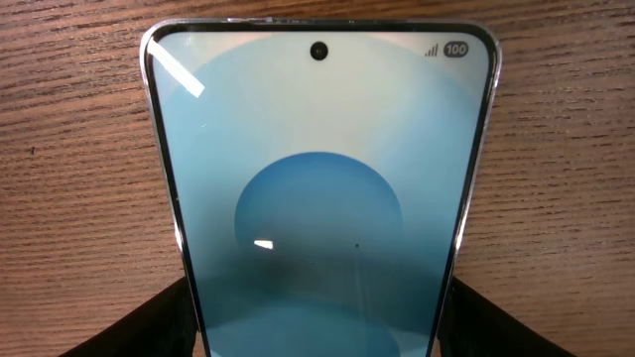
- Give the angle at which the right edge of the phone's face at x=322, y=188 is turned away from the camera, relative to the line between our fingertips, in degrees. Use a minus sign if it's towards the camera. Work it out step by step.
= Normal (right, down, forward): (0.00, 0.40, -0.92)
Line between the fingertips: (1.00, 0.01, 0.00)
Result: 0
